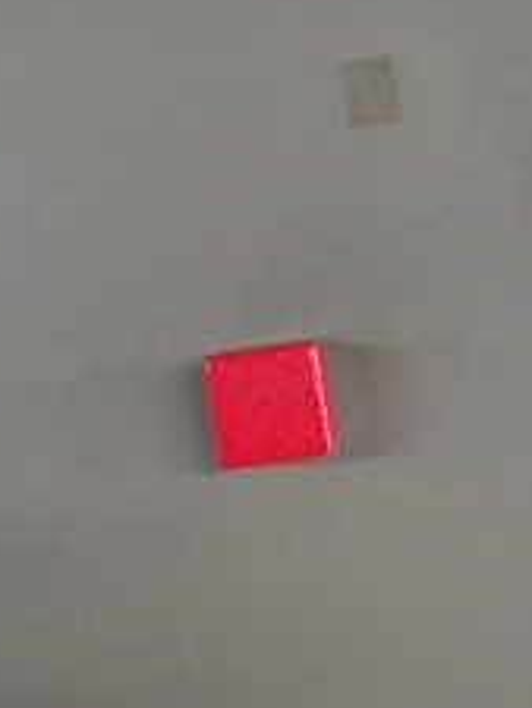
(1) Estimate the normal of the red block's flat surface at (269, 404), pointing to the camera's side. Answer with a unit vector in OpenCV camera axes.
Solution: [-0.16, 0.02, -0.99]
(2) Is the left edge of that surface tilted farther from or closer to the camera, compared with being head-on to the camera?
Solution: farther from the camera
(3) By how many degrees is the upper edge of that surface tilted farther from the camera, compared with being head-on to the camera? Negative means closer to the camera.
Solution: -4
